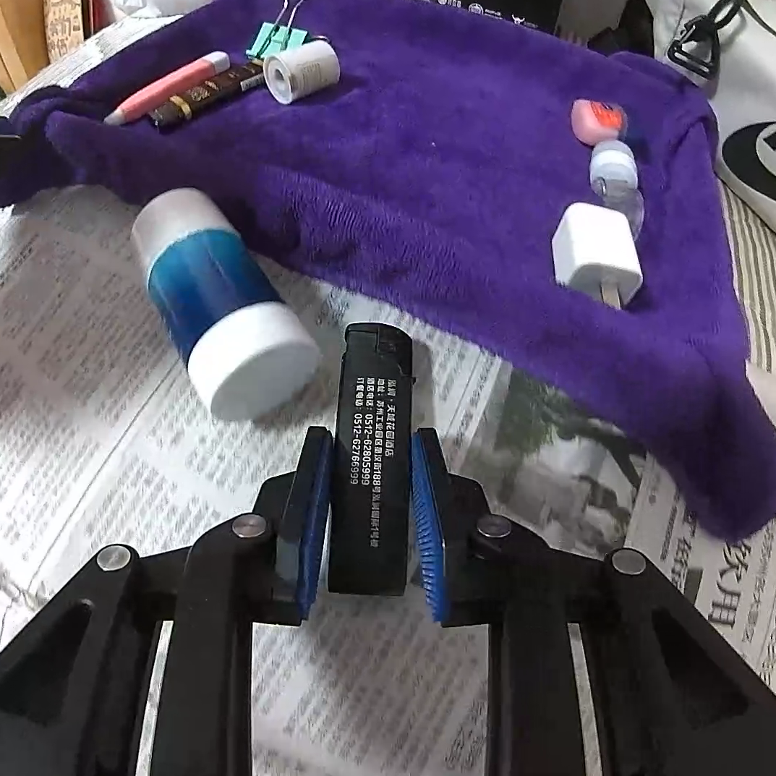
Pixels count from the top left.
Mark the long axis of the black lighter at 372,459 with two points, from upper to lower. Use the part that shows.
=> 382,323 and 362,594
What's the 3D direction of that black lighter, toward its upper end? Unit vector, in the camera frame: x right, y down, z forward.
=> [0.06, -0.92, 0.40]
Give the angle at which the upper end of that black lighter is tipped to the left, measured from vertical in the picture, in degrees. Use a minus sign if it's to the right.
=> -4
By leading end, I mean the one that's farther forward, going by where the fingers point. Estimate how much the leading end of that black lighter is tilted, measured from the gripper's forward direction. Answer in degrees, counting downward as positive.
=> -44
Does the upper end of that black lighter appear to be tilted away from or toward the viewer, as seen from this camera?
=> away
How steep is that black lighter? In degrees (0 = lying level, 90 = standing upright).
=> 1°
